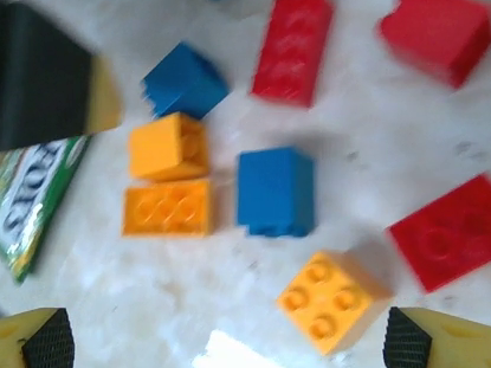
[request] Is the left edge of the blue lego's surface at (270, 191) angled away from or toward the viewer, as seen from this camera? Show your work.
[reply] Normal (right, down, forward): x=-0.51, y=-0.16, z=-0.84
Result: away
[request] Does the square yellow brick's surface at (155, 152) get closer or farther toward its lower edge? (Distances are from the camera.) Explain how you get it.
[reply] Normal (right, down, forward): x=-0.50, y=-0.15, z=-0.85
Result: closer
